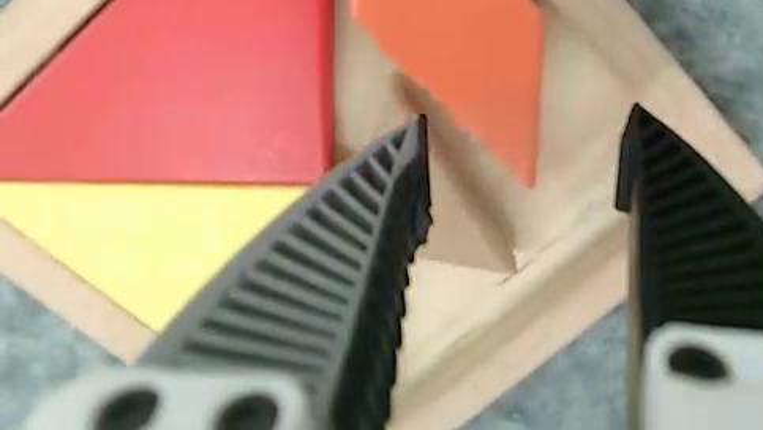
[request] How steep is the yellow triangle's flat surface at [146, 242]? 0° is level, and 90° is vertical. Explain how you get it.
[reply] Normal (right, down, forward): (-0.10, 0.54, -0.83)
Up: (-0.11, 0.50, -0.86)
Result: 3 deg
